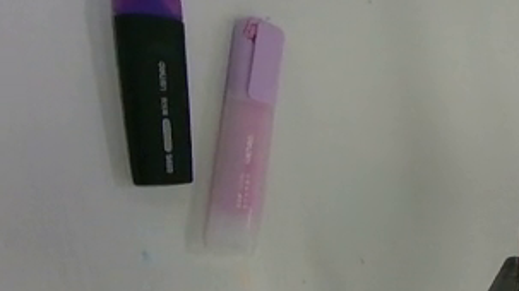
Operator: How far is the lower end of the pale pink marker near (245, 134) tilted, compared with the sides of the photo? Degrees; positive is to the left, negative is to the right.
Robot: 7
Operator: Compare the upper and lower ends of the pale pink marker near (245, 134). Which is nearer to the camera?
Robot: Lower.
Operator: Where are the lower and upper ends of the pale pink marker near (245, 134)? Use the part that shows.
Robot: (230, 249) and (260, 18)
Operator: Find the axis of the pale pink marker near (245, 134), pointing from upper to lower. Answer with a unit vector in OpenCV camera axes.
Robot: x=-0.12, y=0.97, z=-0.22
